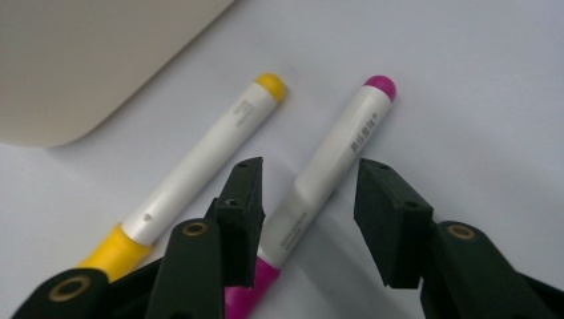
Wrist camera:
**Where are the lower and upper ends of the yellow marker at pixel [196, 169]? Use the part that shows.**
[98, 281] and [278, 77]

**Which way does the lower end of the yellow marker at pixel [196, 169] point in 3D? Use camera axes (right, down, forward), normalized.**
(-0.63, 0.76, -0.17)

